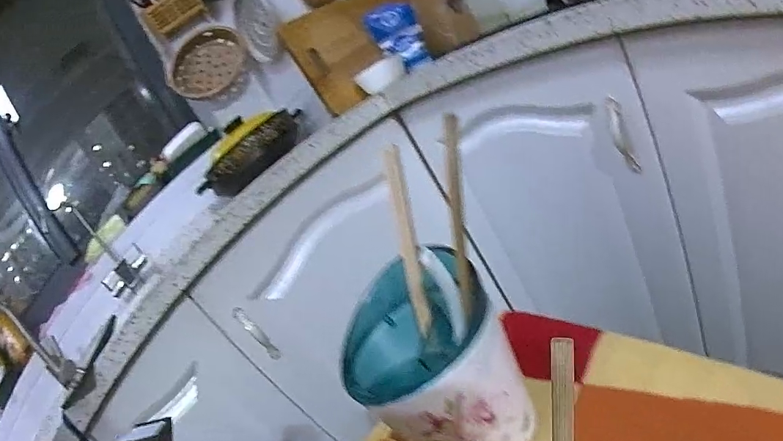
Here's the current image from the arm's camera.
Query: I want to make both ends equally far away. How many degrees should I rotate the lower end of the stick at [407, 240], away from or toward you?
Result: Turn it 3 degrees toward me.
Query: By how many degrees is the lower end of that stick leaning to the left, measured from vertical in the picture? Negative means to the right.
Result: -10
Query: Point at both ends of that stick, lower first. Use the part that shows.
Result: [426, 337] and [391, 144]
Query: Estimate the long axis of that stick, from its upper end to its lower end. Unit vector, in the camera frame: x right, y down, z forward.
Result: [0.20, 0.98, 0.00]
